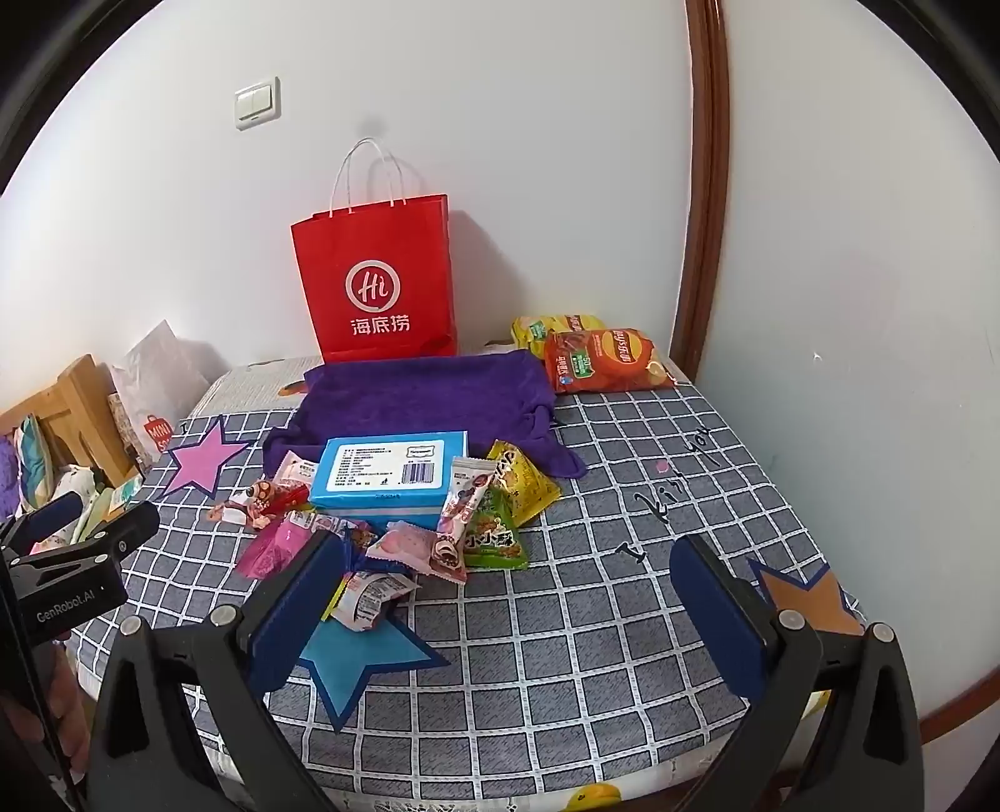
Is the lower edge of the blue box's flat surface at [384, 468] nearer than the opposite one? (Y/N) Y
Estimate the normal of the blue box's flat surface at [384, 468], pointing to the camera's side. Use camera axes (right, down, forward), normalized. x=-0.02, y=-0.78, z=-0.63
